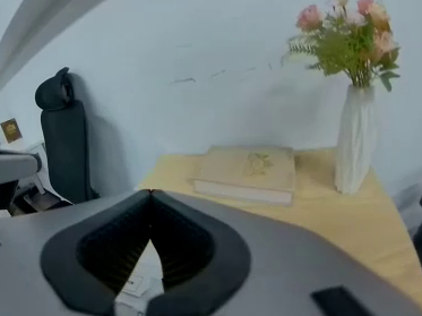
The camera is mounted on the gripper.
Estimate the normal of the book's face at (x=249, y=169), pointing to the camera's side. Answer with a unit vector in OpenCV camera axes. x=-0.16, y=-0.80, z=-0.58
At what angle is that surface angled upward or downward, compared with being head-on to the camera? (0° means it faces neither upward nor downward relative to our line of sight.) 49 degrees upward
